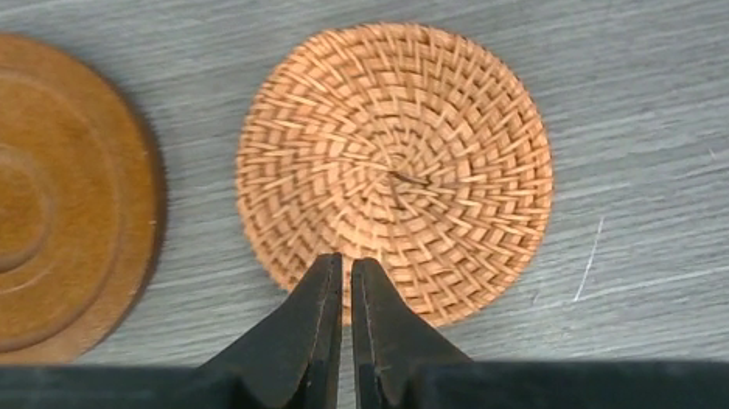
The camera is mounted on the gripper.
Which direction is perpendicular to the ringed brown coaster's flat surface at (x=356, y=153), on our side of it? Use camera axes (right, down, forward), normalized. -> x=-0.01, y=-0.01, z=-1.00
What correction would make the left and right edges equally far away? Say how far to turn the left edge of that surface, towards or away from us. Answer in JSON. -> {"turn": "towards", "degrees": 2}
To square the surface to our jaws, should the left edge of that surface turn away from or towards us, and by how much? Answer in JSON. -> {"turn": "towards", "degrees": 2}
